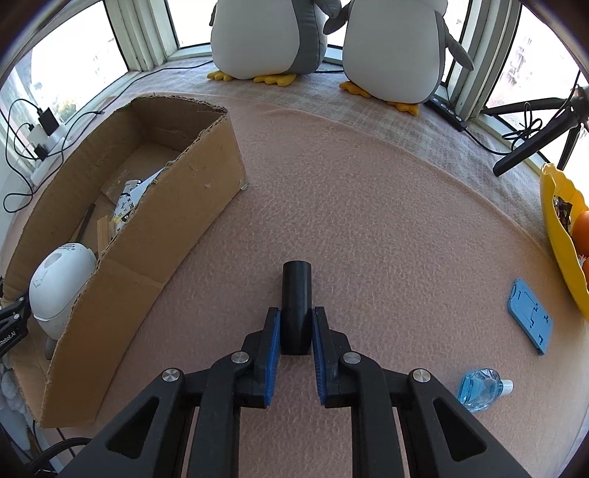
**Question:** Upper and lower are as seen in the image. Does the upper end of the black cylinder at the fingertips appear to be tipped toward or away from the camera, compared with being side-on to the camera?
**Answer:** away

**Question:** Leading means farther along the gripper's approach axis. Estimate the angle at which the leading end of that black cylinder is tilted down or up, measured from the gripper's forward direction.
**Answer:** up by 54 degrees

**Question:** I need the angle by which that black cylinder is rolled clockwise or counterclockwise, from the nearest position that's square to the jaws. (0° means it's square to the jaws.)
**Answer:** clockwise by 2 degrees

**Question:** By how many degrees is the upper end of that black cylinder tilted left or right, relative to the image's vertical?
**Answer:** right by 2 degrees

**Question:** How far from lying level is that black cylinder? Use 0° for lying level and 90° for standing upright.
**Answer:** 2 degrees

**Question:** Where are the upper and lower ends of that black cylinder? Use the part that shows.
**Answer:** 297,260 and 294,355

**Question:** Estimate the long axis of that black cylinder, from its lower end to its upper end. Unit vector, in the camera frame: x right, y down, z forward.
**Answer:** x=0.03, y=-0.90, z=0.43

